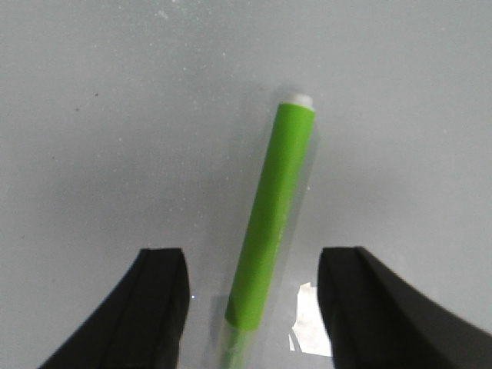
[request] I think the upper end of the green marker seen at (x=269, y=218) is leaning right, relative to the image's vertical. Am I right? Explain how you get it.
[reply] Ends: upper (x=300, y=94); lower (x=235, y=353)
Result: yes
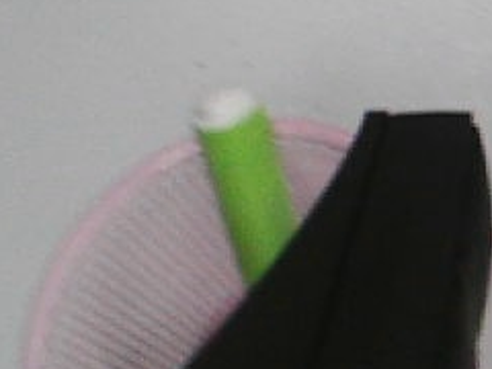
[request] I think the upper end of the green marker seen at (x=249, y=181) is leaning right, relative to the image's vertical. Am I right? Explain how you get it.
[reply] Ends: upper (x=224, y=91); lower (x=274, y=275)
Result: no
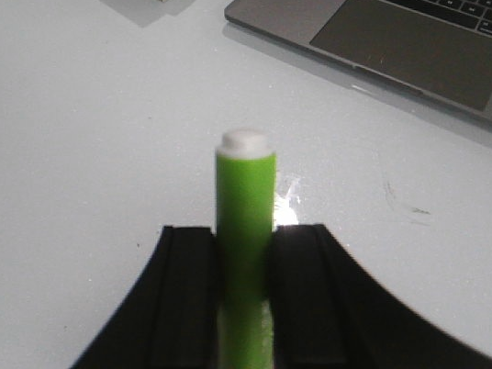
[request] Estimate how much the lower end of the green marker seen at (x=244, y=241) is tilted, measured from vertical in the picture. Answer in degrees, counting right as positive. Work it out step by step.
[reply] Ends: lower (x=242, y=368); upper (x=247, y=129)
Result: -1
